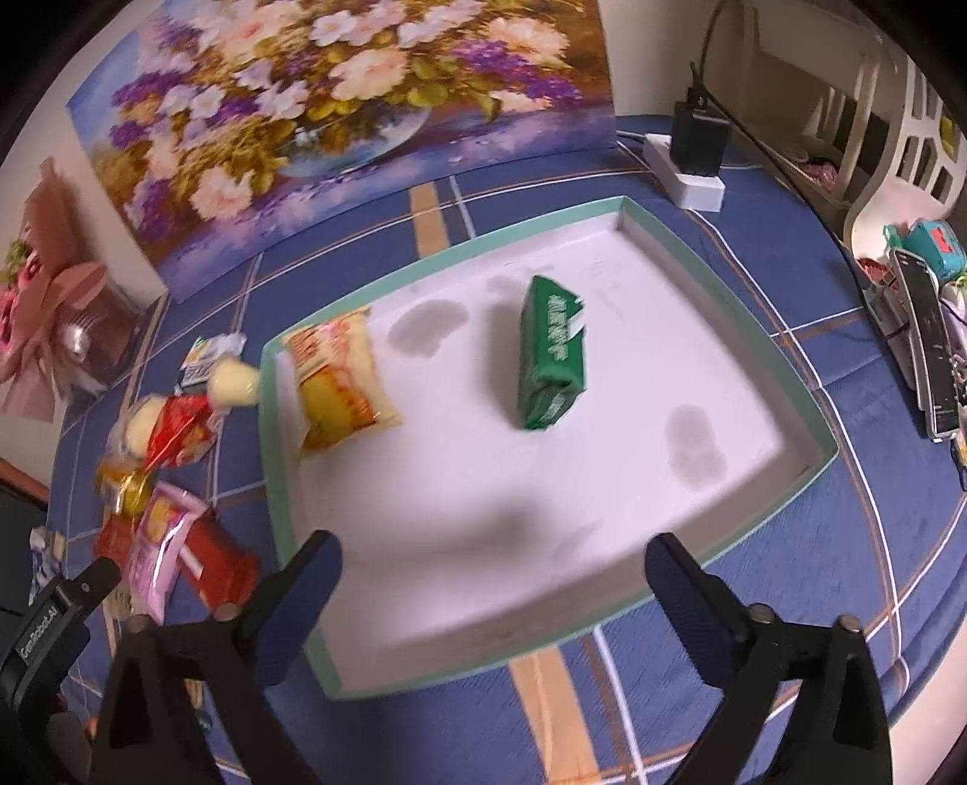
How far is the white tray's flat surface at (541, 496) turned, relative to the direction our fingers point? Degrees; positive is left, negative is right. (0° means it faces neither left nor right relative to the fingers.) 12
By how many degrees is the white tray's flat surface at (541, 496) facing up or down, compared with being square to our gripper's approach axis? 38° up
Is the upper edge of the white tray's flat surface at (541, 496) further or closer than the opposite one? Further
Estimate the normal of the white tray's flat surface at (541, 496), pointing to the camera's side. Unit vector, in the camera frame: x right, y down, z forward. [-0.18, -0.47, -0.86]
